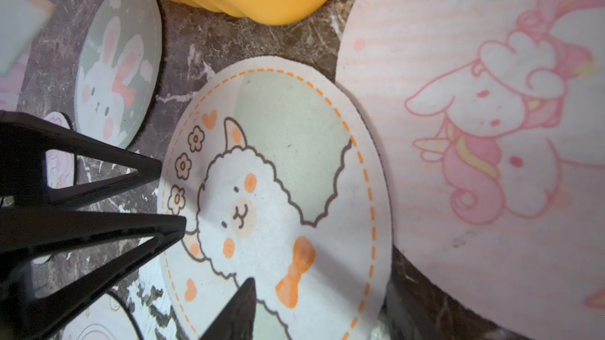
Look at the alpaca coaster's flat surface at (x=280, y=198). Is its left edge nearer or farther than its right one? Farther
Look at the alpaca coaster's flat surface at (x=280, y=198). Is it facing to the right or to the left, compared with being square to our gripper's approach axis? Left
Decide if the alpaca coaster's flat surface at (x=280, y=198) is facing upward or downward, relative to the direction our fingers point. Up
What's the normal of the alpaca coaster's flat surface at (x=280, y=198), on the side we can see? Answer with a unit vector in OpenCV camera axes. x=-0.51, y=0.01, z=-0.86
